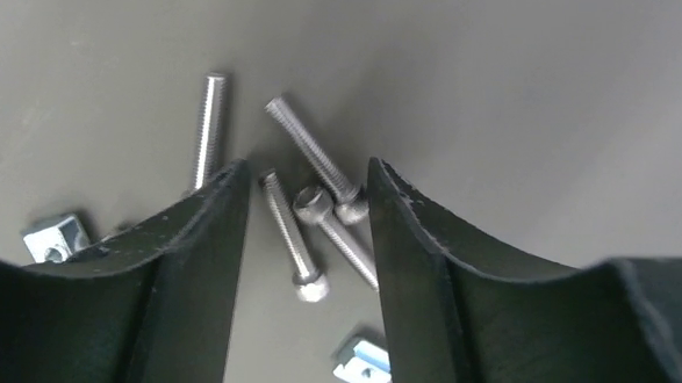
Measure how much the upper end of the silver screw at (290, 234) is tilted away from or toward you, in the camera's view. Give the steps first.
Ends: upper (265, 171); lower (317, 301)
Axis, lower to upper (right, down, forward): [-0.31, -0.85, -0.42]
Result: 28 degrees toward me
